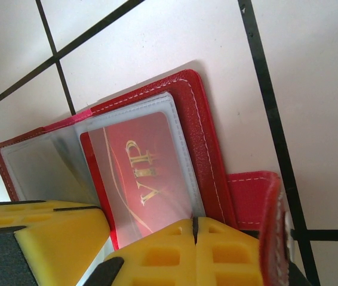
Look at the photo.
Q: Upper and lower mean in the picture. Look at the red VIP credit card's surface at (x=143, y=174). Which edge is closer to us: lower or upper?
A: upper
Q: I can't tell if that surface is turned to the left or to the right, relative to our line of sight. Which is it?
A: left
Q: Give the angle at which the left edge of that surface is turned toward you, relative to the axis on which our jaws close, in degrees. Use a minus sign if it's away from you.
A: -28
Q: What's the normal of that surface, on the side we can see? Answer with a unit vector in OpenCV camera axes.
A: [-0.55, 0.18, -0.81]
